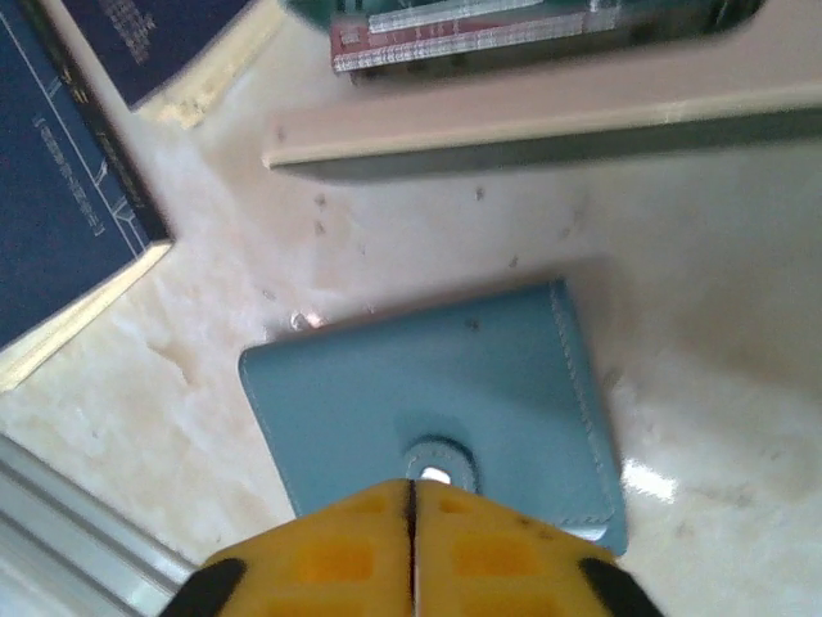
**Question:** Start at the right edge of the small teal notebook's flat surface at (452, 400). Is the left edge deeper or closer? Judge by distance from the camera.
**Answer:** Deeper

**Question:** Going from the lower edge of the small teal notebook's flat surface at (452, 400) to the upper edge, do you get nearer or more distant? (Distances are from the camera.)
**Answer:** Nearer

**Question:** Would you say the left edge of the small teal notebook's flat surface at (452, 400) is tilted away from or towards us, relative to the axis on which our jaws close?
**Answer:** Away

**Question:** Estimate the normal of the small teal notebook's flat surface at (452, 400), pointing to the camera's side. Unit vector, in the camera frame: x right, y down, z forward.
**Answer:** [-0.34, 0.21, -0.91]

